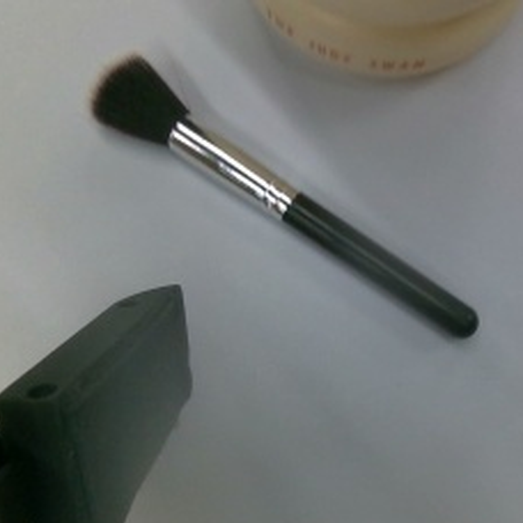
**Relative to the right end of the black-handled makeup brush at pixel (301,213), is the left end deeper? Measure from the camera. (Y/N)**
Y

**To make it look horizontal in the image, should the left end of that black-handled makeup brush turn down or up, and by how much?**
turn it down by 34°

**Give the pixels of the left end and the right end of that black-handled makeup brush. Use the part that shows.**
(101,80) and (476,328)

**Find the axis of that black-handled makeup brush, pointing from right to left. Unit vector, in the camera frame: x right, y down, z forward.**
x=-0.81, y=-0.55, z=0.20

